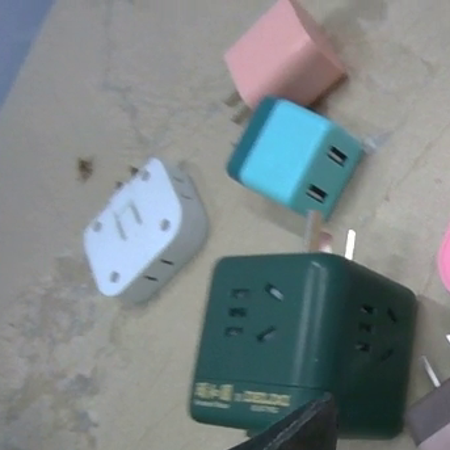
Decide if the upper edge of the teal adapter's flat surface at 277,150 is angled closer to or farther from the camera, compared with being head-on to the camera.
farther
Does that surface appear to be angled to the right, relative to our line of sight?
nope
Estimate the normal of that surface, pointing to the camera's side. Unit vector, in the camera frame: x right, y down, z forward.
x=-0.69, y=-0.31, z=-0.66
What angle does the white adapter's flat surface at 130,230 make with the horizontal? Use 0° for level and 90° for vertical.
2 degrees
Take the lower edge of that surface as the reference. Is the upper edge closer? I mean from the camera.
nope
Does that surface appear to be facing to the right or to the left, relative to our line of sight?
left
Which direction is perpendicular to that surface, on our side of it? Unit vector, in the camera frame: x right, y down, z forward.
x=-0.72, y=-0.30, z=-0.62
